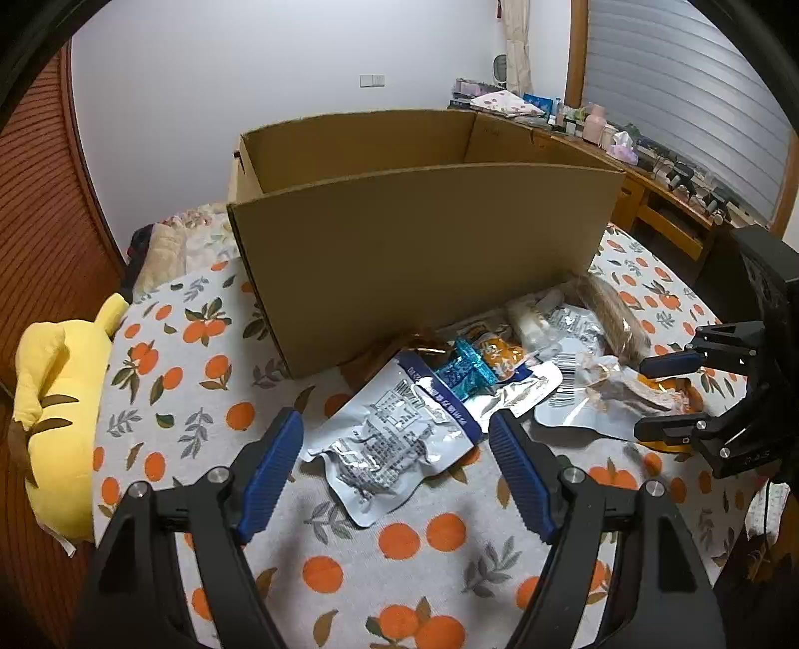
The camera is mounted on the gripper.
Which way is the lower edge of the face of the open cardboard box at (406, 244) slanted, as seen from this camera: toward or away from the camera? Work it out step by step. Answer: Normal (right, down, forward): x=0.43, y=0.69, z=-0.58
Result: Away
